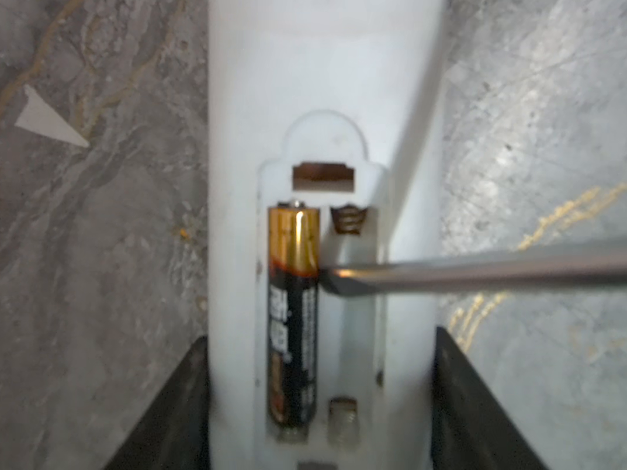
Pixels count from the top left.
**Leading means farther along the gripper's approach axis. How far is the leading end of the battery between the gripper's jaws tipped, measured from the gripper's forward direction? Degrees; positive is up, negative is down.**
65

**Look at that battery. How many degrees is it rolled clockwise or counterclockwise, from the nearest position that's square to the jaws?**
clockwise by 2 deg

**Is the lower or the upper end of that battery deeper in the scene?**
the lower end

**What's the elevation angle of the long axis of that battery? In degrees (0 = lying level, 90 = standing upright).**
1 deg

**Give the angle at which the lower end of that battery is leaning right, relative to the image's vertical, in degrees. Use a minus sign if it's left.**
-1

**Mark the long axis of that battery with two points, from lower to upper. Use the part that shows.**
column 290, row 441 and column 296, row 202

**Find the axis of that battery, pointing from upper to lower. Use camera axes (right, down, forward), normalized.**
[-0.03, 0.96, 0.28]

